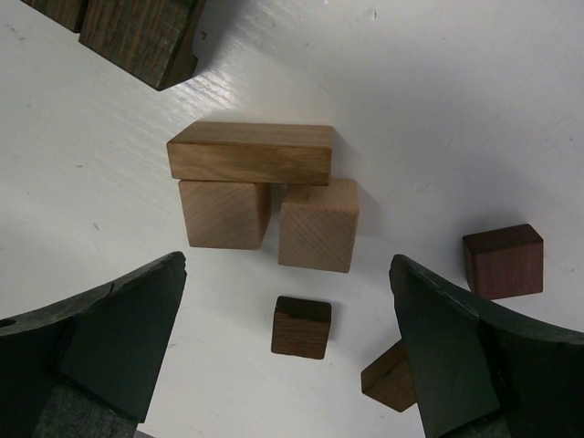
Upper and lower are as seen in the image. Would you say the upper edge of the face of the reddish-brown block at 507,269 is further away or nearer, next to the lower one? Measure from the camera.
Nearer
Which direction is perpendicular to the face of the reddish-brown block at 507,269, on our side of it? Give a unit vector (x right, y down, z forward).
[-0.14, 0.47, -0.87]
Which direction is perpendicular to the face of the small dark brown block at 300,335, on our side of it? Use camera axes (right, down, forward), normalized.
[-0.12, 0.46, -0.88]
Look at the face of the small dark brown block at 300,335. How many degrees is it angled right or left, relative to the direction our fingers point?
Left by 6°
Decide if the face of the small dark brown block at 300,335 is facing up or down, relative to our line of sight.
Down
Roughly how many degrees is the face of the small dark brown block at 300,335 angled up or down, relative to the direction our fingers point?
Up by 23°
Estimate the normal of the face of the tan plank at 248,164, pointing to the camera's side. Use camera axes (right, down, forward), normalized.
[-0.12, 0.46, -0.88]
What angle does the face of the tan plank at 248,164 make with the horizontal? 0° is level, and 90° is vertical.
2°
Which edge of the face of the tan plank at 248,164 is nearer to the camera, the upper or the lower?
The upper edge
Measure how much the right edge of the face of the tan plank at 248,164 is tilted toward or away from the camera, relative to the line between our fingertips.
Toward the camera by 5°
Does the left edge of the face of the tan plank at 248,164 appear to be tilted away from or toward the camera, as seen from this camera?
Away from the camera
